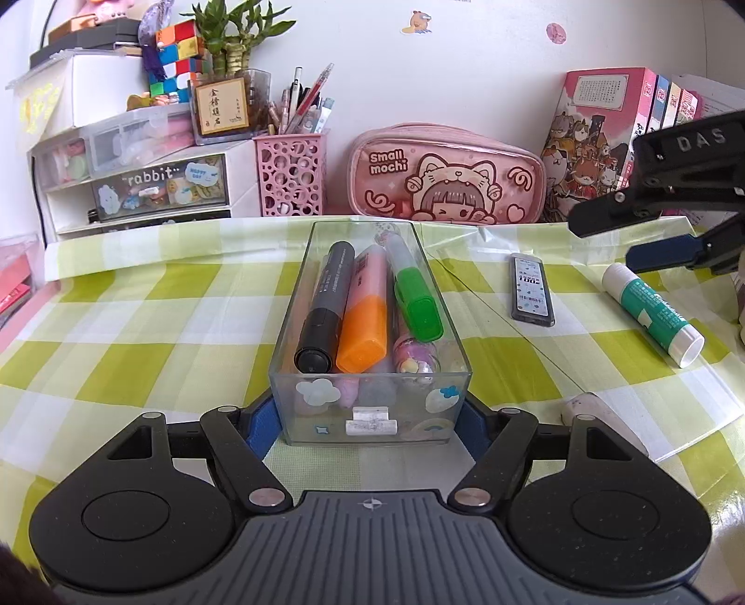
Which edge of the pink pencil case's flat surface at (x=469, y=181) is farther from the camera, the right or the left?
right
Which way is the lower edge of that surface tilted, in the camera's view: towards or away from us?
away
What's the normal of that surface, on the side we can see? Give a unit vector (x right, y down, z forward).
x=0.13, y=0.51, z=-0.85
